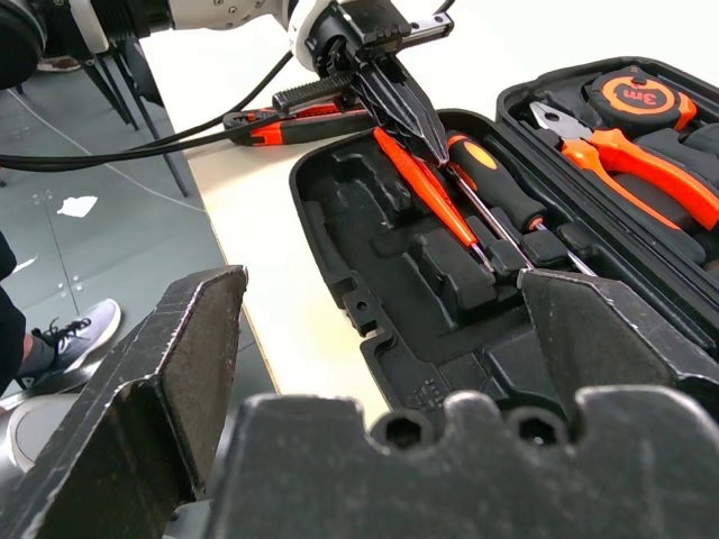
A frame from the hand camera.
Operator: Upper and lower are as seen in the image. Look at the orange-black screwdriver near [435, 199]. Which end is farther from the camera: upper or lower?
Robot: the upper end
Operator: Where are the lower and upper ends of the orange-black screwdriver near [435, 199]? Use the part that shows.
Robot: [495, 270] and [376, 128]
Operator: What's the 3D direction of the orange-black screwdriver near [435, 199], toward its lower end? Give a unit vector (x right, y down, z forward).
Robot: (0.48, 0.74, -0.46)
